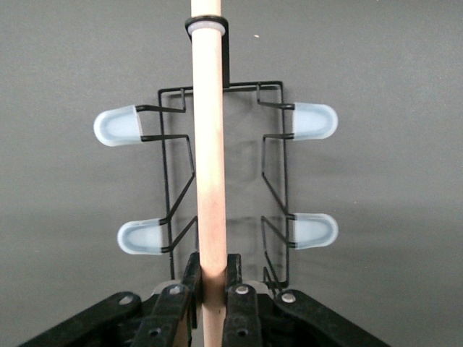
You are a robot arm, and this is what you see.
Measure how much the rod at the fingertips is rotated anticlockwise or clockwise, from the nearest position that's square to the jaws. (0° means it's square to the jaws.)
0 deg

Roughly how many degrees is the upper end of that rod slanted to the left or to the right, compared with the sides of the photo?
2 deg left

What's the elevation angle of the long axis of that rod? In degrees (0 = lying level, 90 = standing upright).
0 deg

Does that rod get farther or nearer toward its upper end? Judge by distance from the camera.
Nearer

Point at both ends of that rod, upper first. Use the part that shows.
(206, 27) and (215, 346)

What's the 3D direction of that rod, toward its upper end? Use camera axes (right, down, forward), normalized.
[-0.02, -1.00, -0.09]

